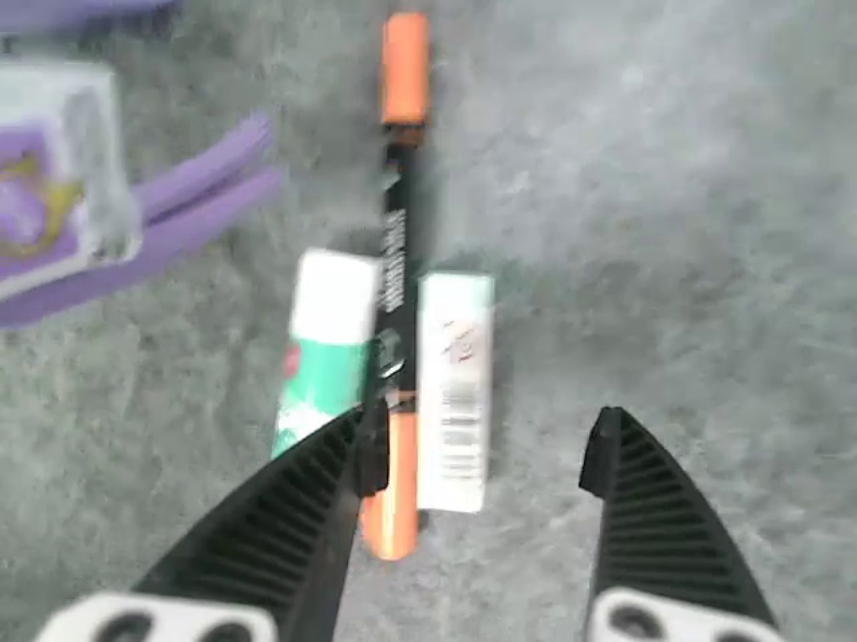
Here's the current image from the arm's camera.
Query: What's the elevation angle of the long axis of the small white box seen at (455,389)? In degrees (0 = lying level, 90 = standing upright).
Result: 0 degrees
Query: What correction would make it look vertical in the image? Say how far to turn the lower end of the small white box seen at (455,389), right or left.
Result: 0 degrees
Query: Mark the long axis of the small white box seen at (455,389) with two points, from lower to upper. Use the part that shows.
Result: (455,511) and (455,273)
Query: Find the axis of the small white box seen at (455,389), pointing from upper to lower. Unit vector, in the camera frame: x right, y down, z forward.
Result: [0.00, 1.00, 0.06]
